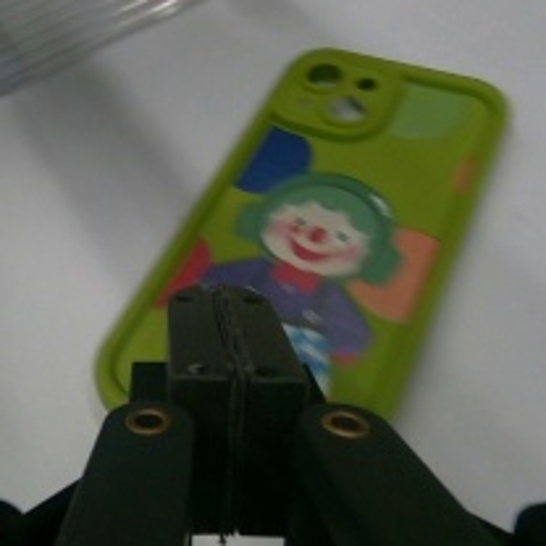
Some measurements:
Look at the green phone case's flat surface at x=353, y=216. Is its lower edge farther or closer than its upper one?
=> closer
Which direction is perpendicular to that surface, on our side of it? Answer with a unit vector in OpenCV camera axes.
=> x=0.00, y=-0.53, z=-0.85
